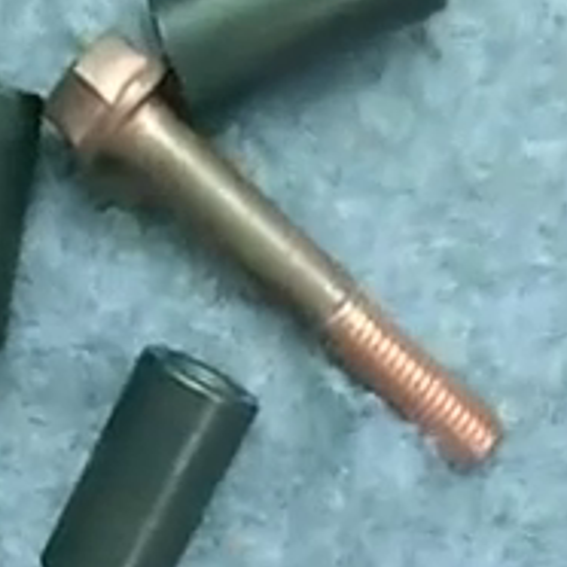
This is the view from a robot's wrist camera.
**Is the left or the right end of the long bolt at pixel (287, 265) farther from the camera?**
right

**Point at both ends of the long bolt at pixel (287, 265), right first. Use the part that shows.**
(490, 453) and (73, 66)

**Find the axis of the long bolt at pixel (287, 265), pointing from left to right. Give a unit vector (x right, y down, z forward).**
x=0.74, y=0.66, z=0.14

